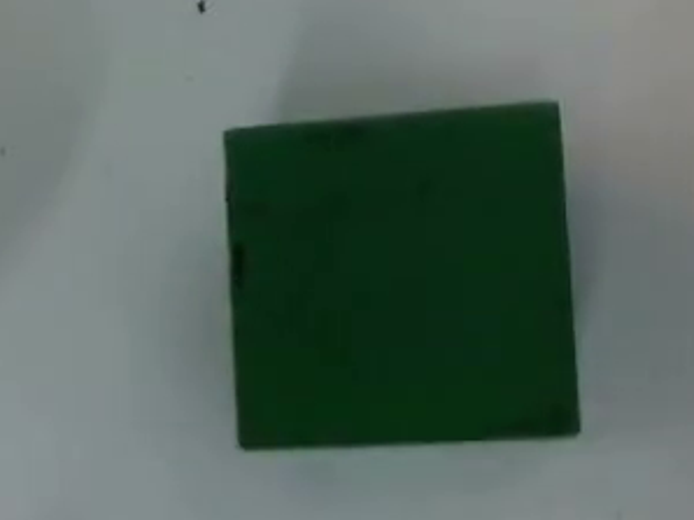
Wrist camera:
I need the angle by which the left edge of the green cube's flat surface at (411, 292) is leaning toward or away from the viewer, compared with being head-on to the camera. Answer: 2 degrees away from the viewer
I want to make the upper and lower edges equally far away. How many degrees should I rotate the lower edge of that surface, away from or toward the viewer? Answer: Turn it 5 degrees away from the viewer
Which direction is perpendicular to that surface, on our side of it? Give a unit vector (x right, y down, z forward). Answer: [-0.07, -0.11, -0.99]
